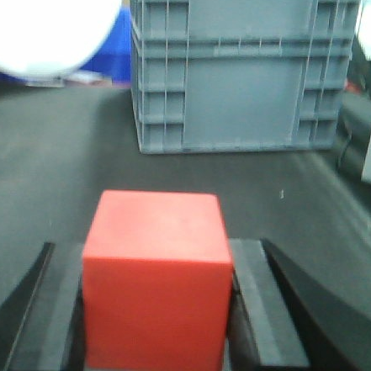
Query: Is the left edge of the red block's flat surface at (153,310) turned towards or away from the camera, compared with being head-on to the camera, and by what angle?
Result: 1° towards.
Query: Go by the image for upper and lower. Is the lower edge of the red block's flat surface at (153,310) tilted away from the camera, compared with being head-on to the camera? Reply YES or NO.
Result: YES
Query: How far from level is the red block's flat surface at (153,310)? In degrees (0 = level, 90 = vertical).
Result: 90°.
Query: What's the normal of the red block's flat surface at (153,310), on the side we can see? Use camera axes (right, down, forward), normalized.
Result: [0.08, 0.46, -0.88]
